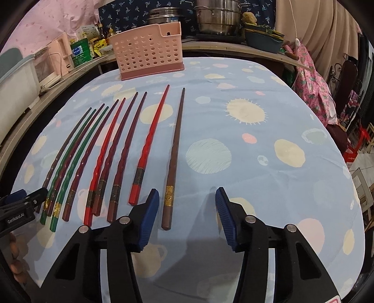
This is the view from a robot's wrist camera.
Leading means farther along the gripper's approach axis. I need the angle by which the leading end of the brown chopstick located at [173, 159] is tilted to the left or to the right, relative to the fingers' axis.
right by 3 degrees
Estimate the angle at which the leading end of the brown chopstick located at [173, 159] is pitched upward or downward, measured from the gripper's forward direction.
up by 37 degrees
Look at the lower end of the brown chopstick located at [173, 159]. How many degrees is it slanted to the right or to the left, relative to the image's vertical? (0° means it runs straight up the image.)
left by 7 degrees
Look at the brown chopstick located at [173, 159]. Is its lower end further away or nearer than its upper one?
nearer
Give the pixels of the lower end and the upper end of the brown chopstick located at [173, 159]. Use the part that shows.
[165, 230] and [184, 87]
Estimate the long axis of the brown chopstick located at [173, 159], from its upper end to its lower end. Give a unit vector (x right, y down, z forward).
(-0.05, 0.76, -0.65)
